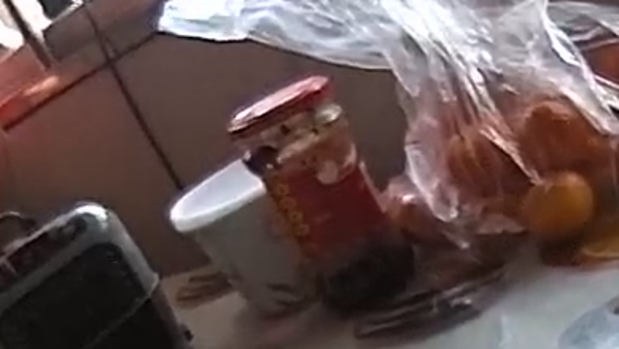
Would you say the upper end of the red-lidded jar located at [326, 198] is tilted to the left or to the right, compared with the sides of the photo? left
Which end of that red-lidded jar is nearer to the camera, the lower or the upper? upper
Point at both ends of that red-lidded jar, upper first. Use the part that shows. [269, 93] and [383, 303]
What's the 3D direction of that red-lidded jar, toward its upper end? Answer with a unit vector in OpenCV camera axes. x=-0.47, y=-0.86, z=-0.22
